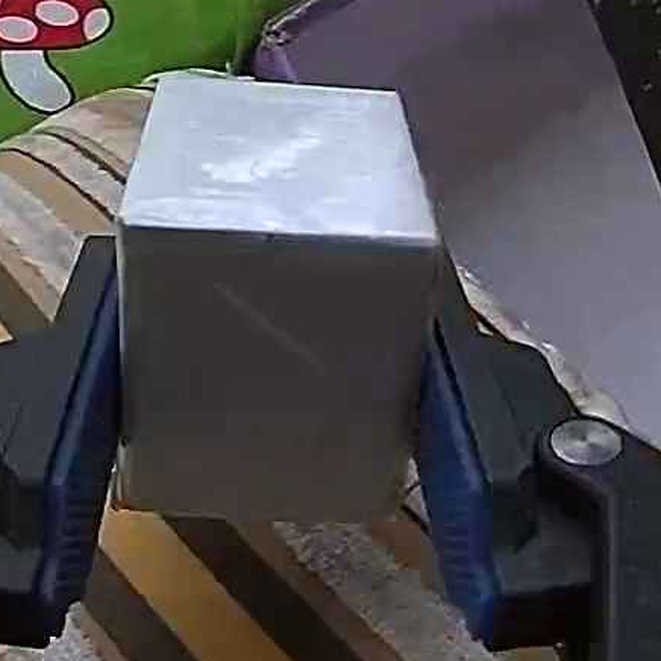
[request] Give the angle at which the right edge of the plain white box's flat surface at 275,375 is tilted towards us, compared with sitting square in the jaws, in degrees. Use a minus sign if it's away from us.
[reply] 2
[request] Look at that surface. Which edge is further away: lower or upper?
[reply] Lower
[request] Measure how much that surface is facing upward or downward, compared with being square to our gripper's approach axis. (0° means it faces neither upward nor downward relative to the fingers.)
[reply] 3° down
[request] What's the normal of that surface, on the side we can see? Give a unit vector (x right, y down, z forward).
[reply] x=0.04, y=0.61, z=-0.79
